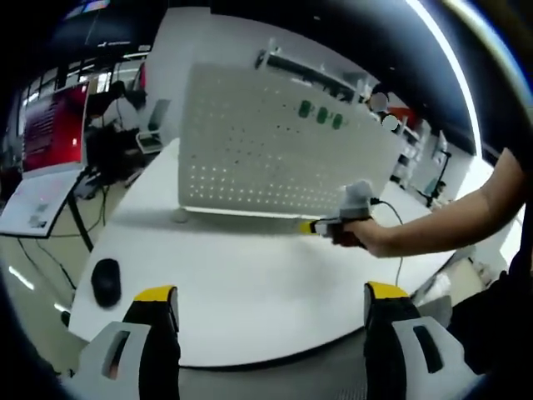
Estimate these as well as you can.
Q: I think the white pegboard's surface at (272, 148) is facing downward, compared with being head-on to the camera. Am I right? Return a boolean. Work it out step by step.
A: Normal (right, down, forward): [0.23, 0.54, -0.81]
Result: True
